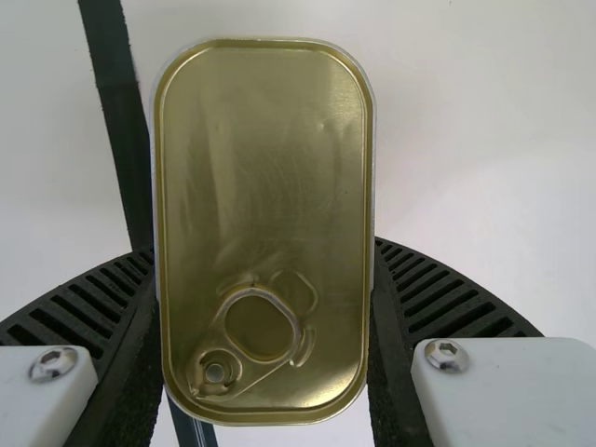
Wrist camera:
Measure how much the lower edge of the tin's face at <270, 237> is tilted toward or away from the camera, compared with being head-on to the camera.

Away from the camera by 5°

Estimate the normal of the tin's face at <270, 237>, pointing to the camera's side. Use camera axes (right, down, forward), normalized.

x=0.06, y=0.04, z=-1.00

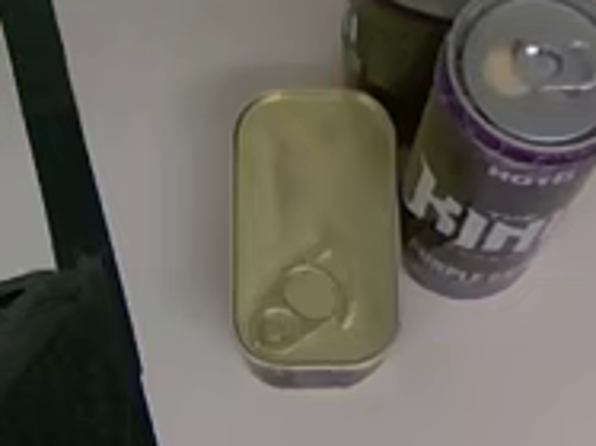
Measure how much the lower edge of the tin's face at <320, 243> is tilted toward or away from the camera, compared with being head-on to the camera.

Toward the camera by 15°

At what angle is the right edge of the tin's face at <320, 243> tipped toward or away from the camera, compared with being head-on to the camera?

0°

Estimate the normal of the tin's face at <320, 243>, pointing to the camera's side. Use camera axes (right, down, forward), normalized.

x=-0.01, y=-0.28, z=-0.96

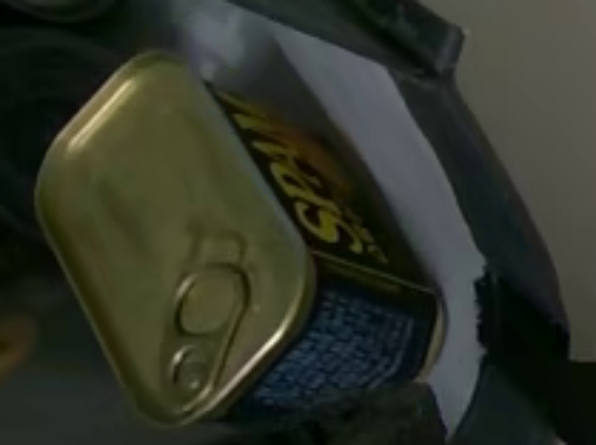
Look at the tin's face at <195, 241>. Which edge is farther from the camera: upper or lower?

The upper edge

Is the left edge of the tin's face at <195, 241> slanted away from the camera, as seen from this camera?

Yes

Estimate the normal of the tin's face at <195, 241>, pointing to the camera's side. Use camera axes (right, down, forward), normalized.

x=-0.70, y=-0.29, z=-0.65

